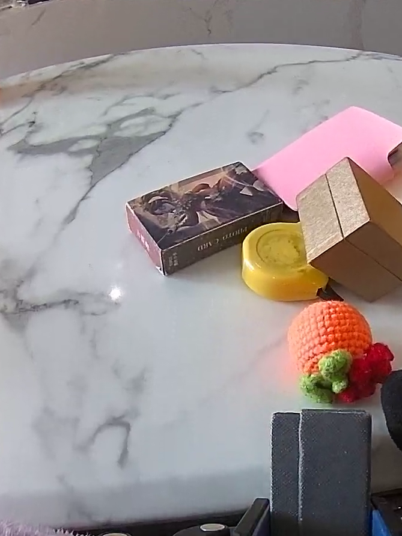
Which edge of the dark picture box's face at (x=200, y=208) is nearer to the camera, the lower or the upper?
the lower edge

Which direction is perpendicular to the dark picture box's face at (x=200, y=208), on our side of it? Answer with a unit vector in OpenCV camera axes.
[-0.04, -0.68, -0.74]

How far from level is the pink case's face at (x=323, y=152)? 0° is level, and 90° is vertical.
26 degrees

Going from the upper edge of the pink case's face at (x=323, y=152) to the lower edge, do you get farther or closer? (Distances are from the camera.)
closer

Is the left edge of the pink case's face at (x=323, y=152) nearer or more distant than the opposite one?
more distant

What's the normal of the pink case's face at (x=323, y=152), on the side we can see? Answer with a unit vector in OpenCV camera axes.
[-0.48, -0.57, -0.67]

